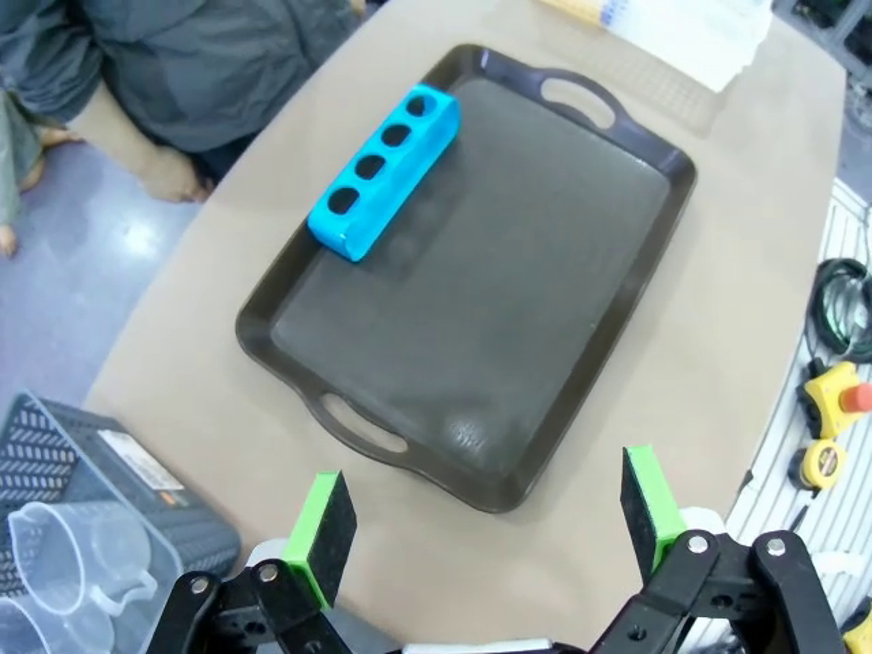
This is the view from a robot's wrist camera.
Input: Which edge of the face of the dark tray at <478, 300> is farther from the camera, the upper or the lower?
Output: The upper edge
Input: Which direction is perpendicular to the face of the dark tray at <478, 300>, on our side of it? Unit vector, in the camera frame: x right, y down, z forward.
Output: [-0.04, -0.23, -0.97]
